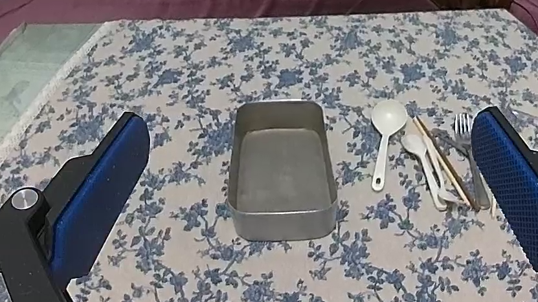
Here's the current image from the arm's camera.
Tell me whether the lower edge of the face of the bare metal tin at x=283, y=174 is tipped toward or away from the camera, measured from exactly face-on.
Toward
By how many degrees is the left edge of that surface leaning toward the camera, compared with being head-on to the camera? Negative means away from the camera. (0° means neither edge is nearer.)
-2
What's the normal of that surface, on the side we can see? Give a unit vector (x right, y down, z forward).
(-0.05, -0.73, -0.69)
